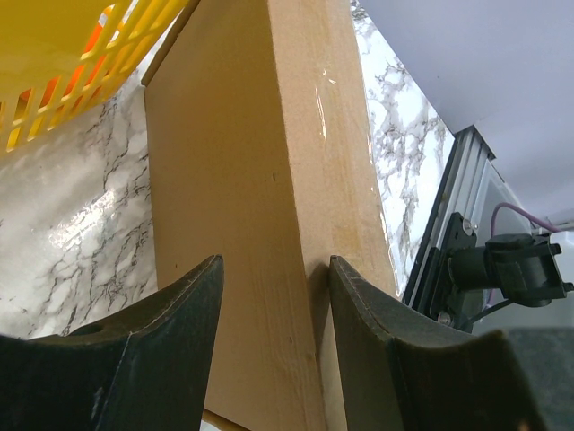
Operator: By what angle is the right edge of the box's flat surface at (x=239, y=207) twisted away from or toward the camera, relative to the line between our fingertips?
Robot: 51° toward the camera.
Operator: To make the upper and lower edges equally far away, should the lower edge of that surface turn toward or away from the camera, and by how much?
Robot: Turn it 2° away from the camera.
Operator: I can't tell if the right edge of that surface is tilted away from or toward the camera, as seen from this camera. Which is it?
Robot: Toward the camera.
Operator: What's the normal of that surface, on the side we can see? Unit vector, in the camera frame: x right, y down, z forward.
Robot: (-0.78, -0.01, -0.62)
